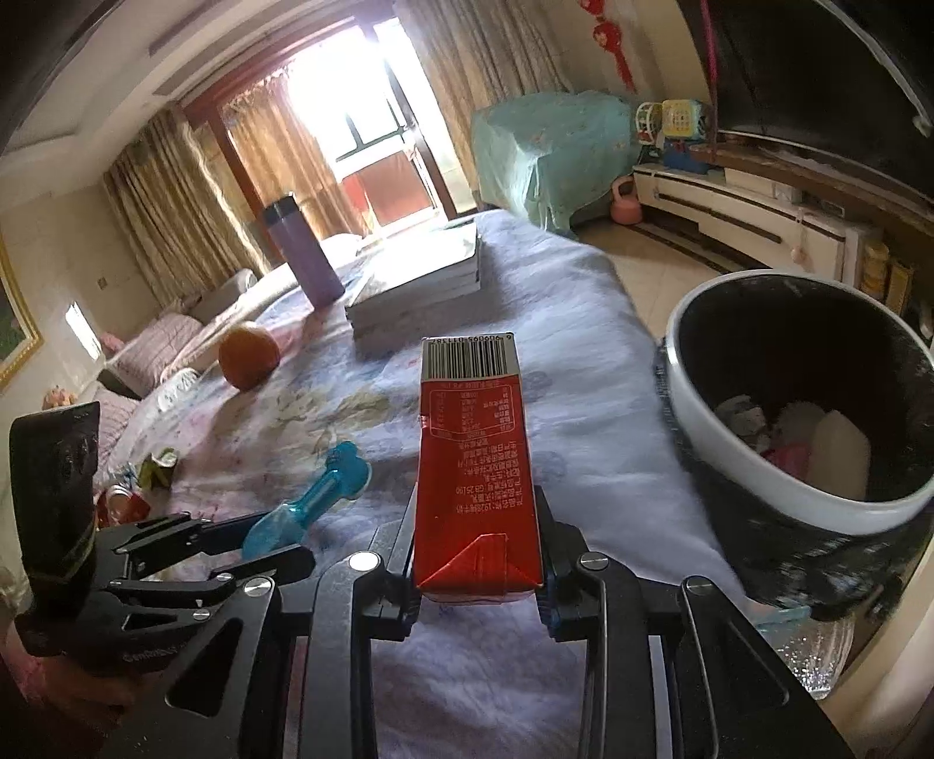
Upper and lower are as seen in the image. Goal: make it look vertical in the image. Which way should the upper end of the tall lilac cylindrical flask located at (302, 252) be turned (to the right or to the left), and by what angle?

turn it right by 30°

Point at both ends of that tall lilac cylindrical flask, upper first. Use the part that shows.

(274, 201) and (332, 303)

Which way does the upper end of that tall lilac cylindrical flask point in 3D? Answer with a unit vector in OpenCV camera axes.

x=-0.37, y=-0.75, z=-0.54

